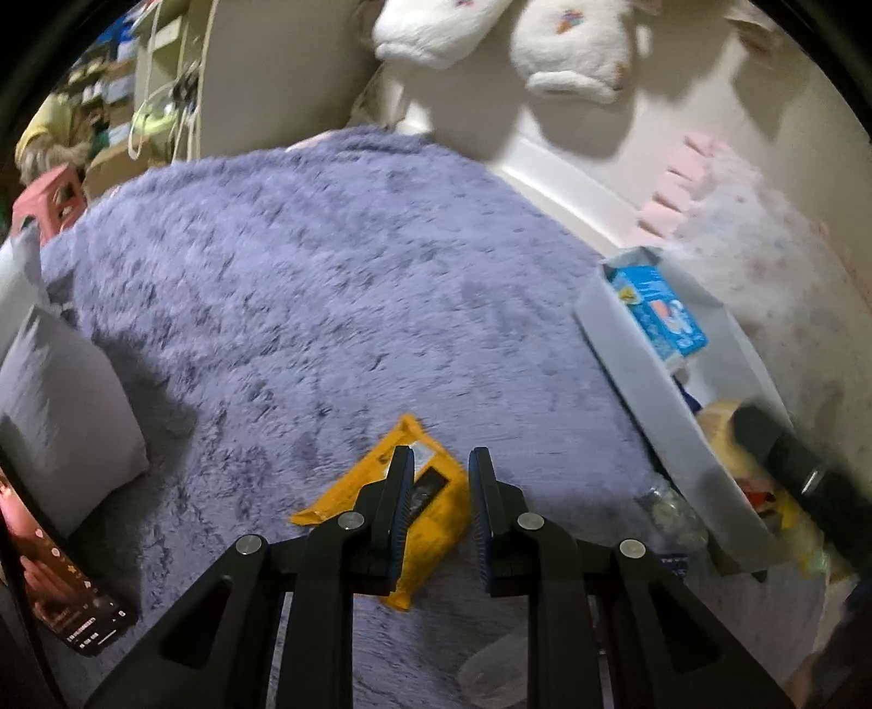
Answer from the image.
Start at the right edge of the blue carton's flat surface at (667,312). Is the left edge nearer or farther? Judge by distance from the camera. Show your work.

Normal (right, down, forward): x=0.09, y=-0.52, z=-0.85
Result: Nearer.

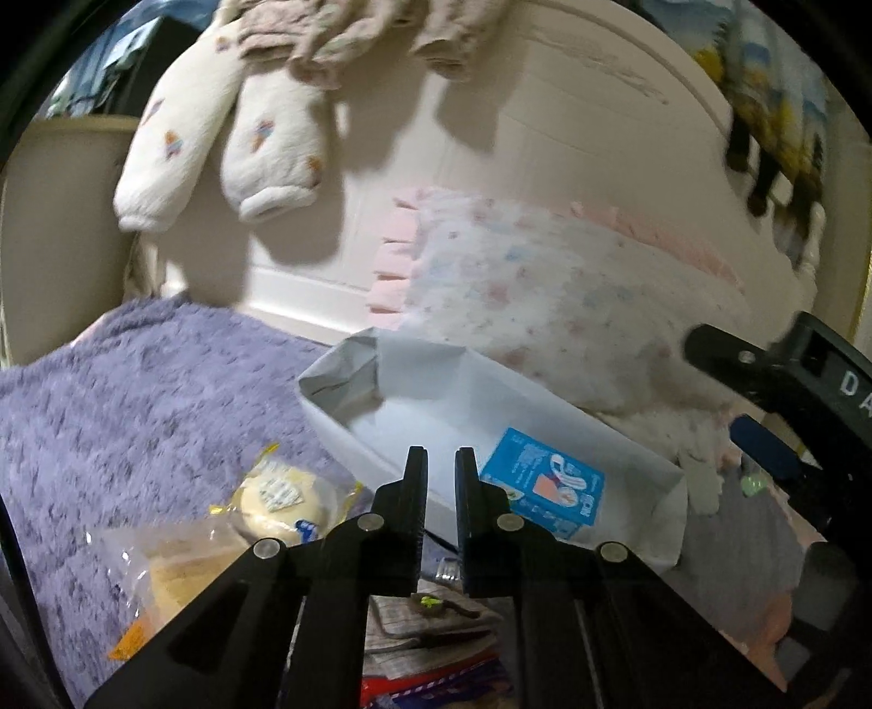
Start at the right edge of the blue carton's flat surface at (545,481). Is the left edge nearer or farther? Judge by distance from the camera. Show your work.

Normal (right, down, forward): x=0.16, y=-0.81, z=-0.56
Result: Nearer.

